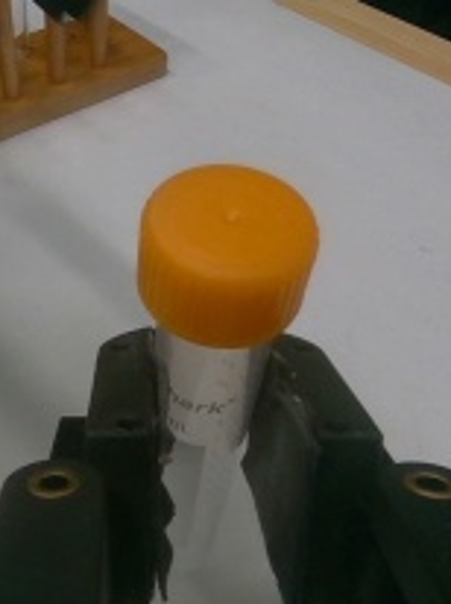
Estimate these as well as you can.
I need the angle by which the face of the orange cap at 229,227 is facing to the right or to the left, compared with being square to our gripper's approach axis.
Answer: left by 6°
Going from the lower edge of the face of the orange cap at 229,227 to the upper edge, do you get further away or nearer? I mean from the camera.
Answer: further away
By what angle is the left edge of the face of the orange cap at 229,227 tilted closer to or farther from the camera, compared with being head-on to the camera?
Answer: closer by 3°
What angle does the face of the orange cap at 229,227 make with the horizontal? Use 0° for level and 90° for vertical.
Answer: 13°
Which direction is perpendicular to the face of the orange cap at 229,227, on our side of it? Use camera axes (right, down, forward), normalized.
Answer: (0.04, -0.52, -0.85)
